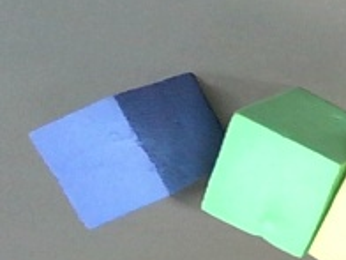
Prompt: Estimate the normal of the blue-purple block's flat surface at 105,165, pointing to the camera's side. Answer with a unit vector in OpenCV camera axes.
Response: [-0.58, 0.28, -0.76]

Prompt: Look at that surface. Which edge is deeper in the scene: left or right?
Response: left

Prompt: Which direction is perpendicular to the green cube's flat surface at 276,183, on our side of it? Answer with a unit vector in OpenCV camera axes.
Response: [-0.56, 0.29, -0.78]

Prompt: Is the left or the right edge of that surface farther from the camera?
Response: left

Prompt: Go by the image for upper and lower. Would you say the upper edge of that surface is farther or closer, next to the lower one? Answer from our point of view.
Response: closer

